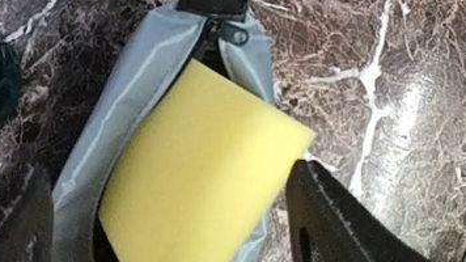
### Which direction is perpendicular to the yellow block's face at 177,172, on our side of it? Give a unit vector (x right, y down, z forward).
(-0.55, -0.23, -0.80)

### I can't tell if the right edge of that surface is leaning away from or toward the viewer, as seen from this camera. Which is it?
Toward

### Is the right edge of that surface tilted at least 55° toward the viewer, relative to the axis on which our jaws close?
No

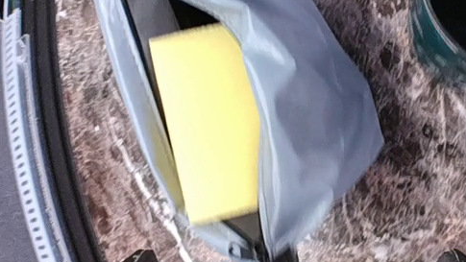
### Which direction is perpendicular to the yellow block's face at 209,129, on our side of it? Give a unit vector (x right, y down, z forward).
(-0.12, -0.07, -0.99)

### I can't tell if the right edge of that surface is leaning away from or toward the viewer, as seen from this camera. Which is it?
Toward

